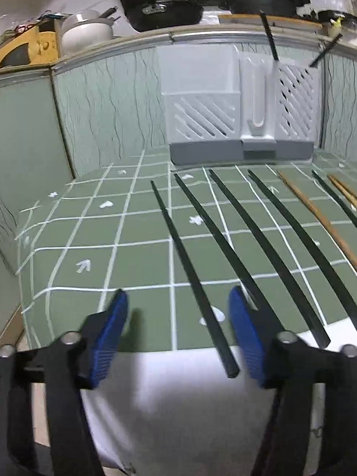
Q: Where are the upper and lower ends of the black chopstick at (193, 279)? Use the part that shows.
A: (151, 180) and (235, 377)
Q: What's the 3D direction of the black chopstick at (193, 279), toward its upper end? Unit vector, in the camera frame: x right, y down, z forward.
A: (-0.26, -0.59, 0.76)
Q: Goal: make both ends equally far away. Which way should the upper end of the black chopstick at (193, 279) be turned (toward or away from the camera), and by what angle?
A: turn it 50 degrees toward the camera
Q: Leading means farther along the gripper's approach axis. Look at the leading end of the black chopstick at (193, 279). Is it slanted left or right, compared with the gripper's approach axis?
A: left
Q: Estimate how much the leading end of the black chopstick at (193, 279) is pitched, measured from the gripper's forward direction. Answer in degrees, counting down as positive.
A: -22
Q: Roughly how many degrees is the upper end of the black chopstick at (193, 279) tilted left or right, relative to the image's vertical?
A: 23 degrees left
